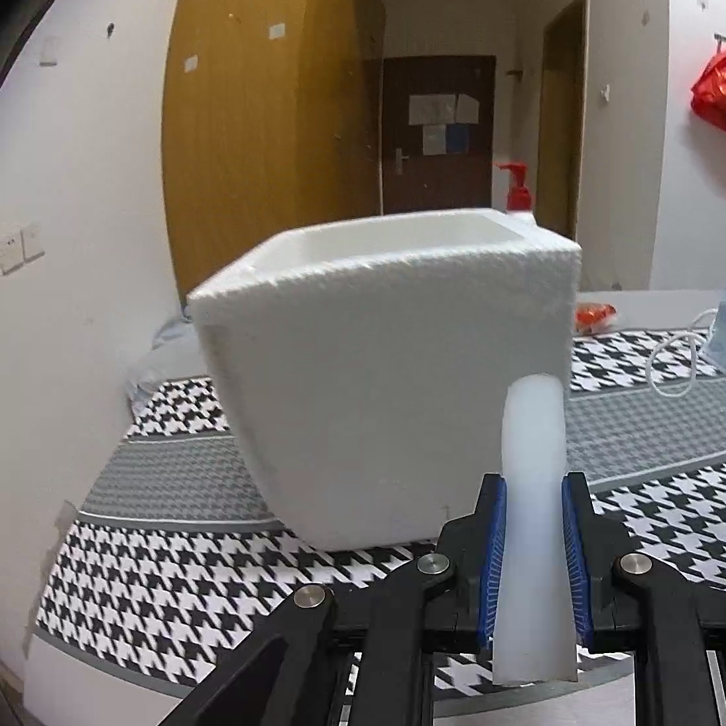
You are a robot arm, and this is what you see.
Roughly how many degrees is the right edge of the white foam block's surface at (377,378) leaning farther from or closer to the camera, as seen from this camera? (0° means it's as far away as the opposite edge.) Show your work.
Normal (right, down, forward): x=-0.03, y=0.44, z=-0.90
Result: 0°
